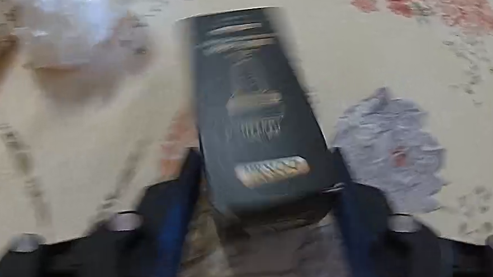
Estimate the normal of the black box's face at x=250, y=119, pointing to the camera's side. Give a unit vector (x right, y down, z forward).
(-0.02, -0.50, -0.87)
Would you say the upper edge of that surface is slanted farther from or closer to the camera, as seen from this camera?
Farther from the camera.
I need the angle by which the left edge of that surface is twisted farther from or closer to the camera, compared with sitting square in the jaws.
Closer to the camera by 1 deg.
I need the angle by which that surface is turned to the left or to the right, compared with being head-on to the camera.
To the left by 1 deg.
